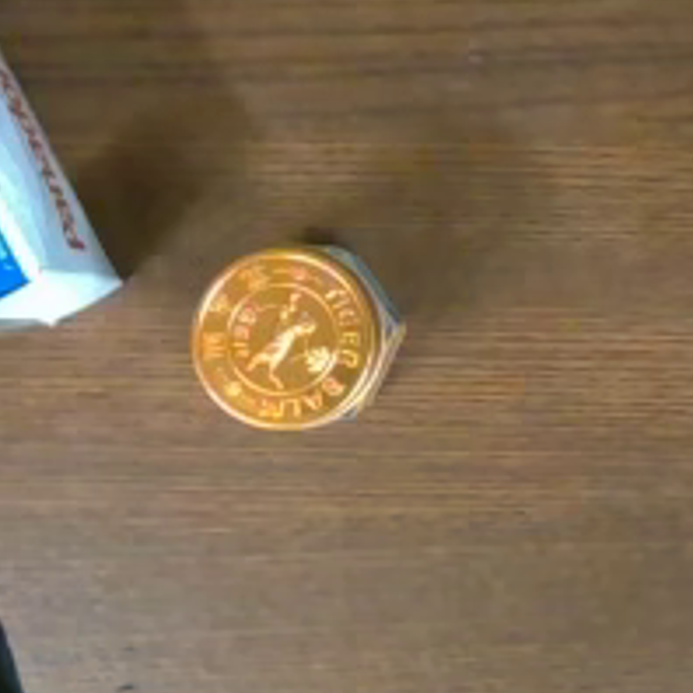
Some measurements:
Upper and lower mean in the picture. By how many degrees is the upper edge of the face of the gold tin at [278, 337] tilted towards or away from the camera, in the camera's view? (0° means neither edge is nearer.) 3° towards the camera
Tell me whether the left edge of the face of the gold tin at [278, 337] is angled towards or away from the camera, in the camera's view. away from the camera
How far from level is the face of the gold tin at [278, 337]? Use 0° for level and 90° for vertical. 3°
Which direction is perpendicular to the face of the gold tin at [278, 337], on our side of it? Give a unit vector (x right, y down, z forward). x=-0.16, y=0.07, z=-0.98
